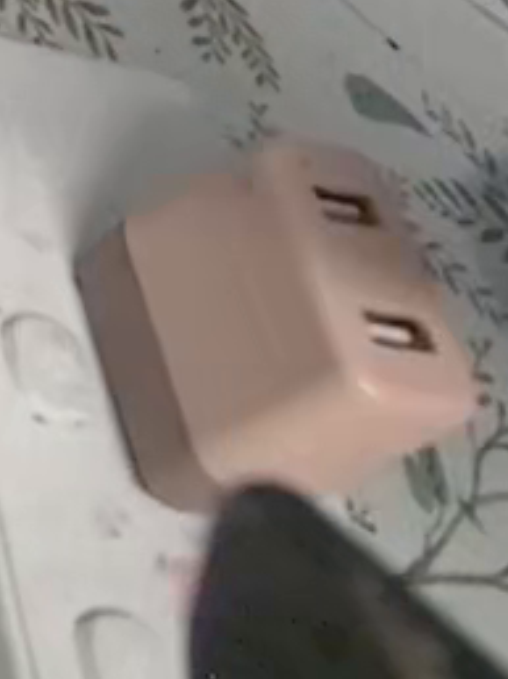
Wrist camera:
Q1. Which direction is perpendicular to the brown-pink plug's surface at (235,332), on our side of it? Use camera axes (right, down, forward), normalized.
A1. x=-0.67, y=-0.02, z=-0.75

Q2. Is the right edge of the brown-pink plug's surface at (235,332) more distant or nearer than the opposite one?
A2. nearer

